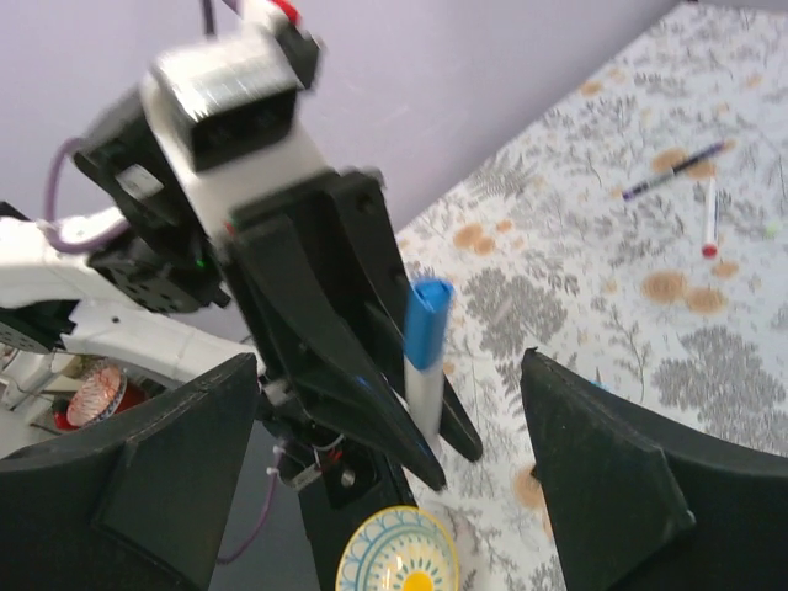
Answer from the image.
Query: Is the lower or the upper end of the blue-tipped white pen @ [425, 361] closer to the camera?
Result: The upper end.
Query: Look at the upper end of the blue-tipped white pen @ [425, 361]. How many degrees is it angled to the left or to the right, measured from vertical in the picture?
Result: To the right by 2 degrees.
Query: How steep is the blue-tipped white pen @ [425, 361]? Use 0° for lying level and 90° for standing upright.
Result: 59 degrees.
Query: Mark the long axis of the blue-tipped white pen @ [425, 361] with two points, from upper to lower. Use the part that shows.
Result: [427, 278] and [423, 446]
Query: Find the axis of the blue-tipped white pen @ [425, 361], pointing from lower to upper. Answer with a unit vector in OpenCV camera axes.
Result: (-0.03, -0.67, -0.74)
